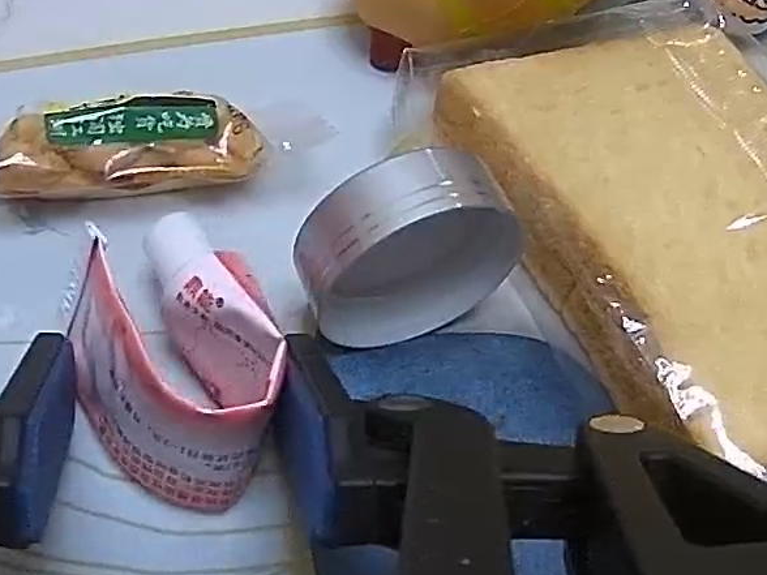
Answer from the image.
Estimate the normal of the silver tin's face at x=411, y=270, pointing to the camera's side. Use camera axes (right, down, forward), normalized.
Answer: (0.43, 0.73, -0.52)
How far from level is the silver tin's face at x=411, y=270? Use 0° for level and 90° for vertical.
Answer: 84 deg
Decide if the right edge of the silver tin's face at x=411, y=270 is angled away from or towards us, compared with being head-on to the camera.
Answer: away
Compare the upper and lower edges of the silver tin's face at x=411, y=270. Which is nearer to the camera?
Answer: upper
